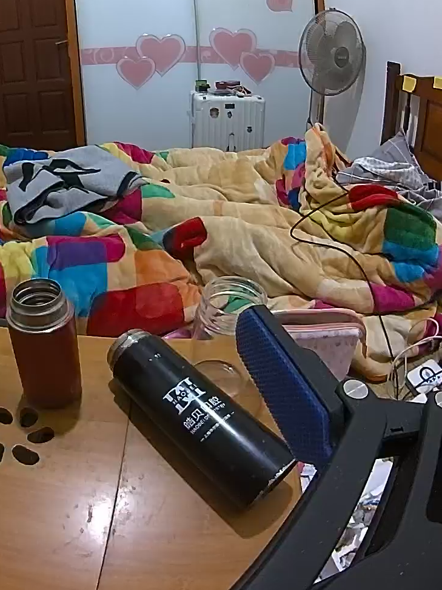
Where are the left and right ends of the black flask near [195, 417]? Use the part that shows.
[116, 341] and [275, 487]
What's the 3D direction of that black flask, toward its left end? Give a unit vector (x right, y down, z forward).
(-0.73, -0.45, 0.51)
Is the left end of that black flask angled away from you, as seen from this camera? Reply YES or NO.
YES
